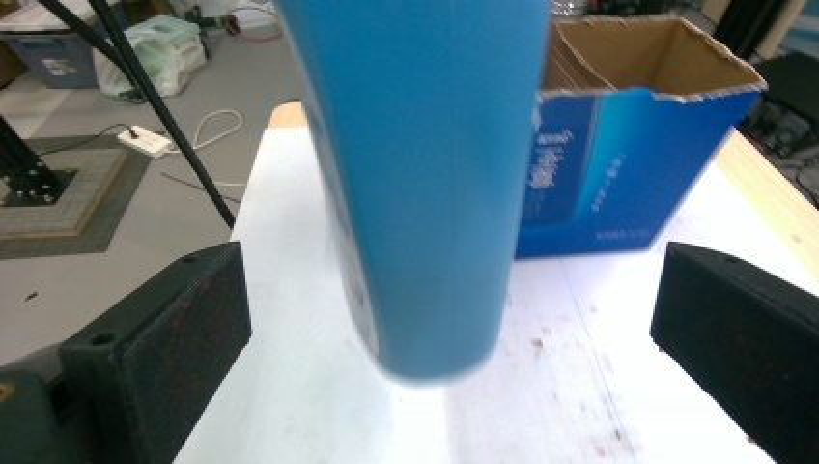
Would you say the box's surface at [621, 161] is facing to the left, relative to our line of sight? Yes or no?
no
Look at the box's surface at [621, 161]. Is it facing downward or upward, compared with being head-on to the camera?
down
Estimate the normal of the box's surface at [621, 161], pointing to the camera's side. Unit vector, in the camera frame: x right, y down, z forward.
[0.08, 0.76, -0.65]
